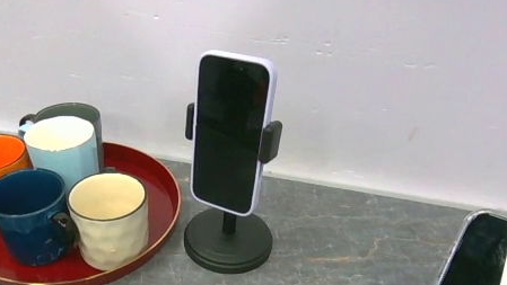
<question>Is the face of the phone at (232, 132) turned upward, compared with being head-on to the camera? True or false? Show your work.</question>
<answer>Normal (right, down, forward): (-0.41, 0.30, -0.86)
Result: false</answer>
